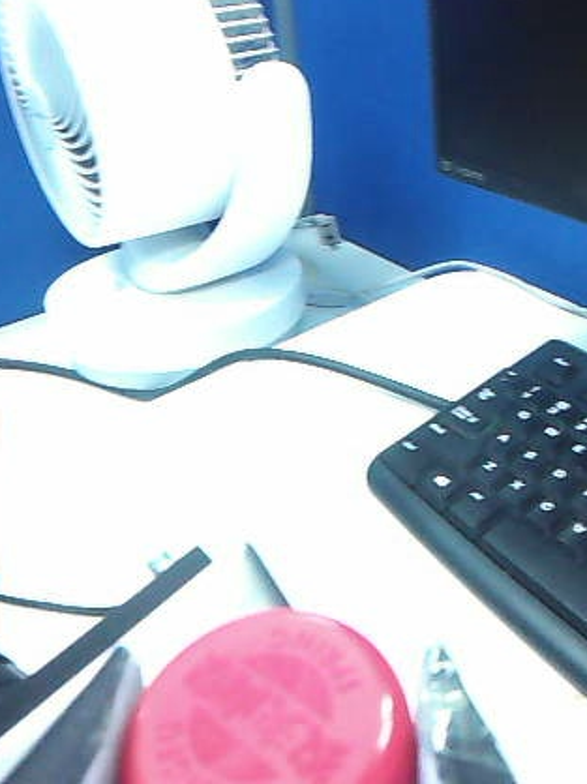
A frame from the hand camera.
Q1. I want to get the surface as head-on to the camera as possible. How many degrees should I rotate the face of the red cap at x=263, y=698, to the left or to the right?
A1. turn it 3° to the right

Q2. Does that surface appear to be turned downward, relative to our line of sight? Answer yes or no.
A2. no

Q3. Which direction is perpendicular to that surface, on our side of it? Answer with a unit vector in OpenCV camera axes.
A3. (-0.01, -0.82, -0.57)

